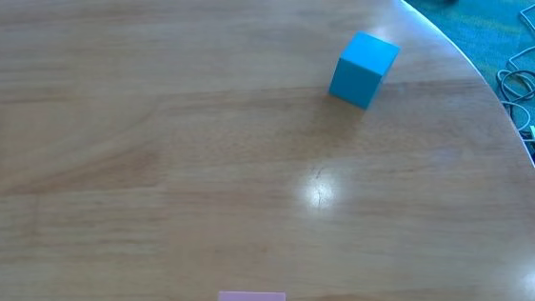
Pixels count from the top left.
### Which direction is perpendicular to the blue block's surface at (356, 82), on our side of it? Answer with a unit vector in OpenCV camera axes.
x=-0.48, y=0.67, z=-0.56

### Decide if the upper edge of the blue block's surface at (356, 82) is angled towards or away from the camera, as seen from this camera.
towards

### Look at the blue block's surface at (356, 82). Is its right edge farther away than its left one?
no

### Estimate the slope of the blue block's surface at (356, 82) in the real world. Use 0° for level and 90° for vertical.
90 degrees

